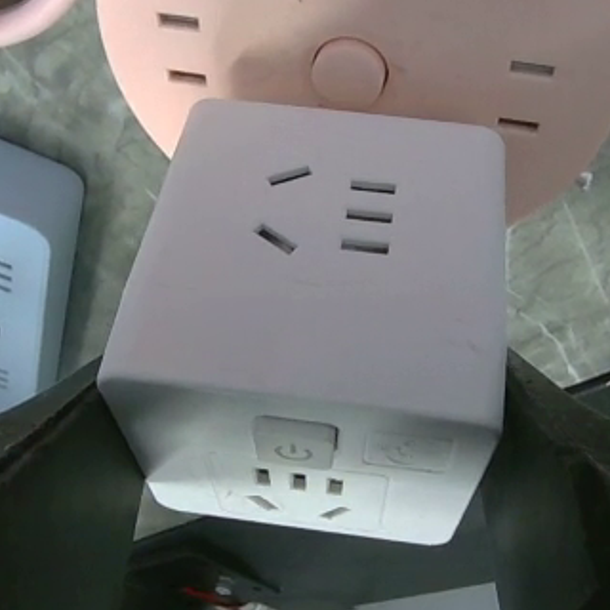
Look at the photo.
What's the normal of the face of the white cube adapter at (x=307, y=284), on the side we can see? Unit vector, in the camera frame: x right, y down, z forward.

[-0.02, -0.52, -0.86]

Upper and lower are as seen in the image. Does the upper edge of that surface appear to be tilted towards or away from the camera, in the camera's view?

away from the camera

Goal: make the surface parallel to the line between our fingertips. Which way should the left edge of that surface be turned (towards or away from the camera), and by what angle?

turn it 1° away from the camera

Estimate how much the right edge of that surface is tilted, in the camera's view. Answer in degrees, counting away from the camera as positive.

-1

